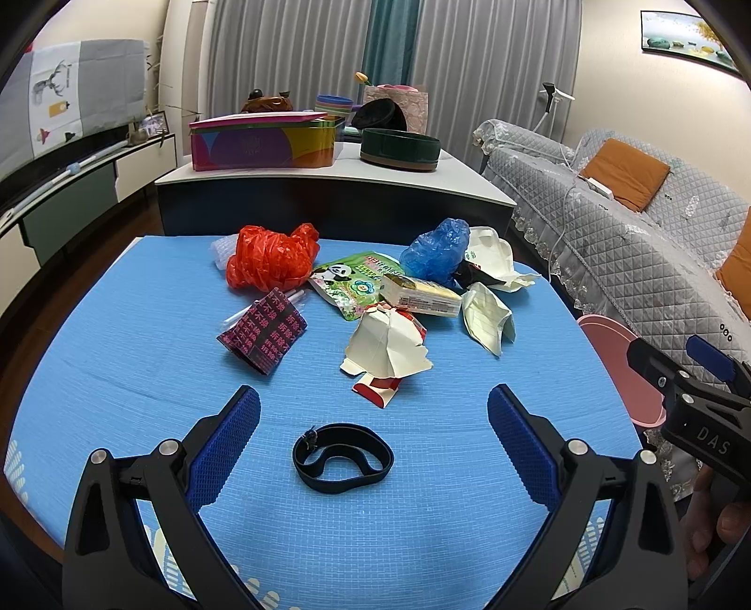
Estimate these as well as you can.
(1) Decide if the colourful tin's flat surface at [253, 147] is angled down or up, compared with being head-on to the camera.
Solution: Down
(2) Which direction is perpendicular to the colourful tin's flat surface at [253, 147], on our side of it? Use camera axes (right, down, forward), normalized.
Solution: (0.01, 0.67, -0.74)
